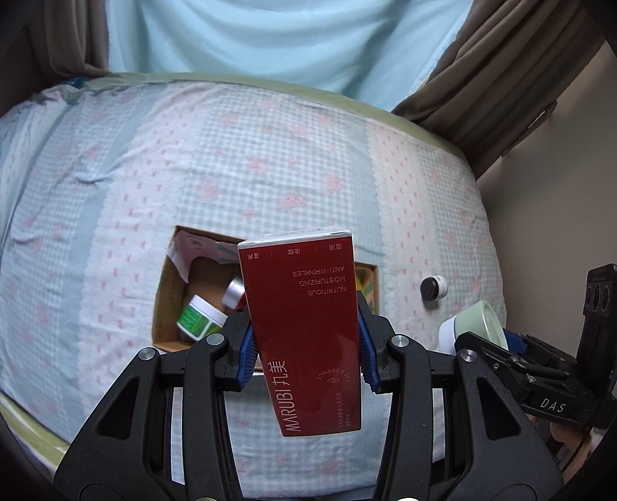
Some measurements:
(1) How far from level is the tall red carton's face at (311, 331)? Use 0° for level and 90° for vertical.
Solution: 29 deg
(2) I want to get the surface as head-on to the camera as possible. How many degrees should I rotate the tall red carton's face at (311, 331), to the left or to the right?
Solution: turn it to the left by 2 deg
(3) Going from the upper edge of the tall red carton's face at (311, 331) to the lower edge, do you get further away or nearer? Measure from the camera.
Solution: further away
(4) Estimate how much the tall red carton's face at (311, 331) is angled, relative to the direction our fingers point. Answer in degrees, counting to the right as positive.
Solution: 0
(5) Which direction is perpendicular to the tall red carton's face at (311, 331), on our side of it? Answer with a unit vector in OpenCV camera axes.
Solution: x=0.02, y=0.13, z=-0.99
